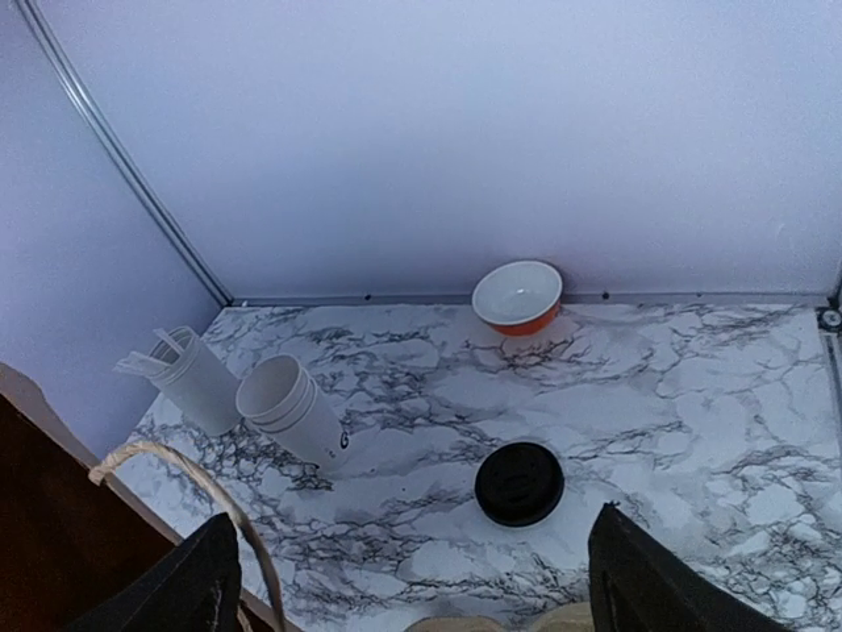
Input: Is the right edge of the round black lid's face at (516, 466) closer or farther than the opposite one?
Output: closer
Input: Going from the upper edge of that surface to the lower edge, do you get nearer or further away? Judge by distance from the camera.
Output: nearer
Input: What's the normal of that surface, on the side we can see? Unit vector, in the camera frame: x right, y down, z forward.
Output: x=-0.37, y=-0.71, z=-0.59
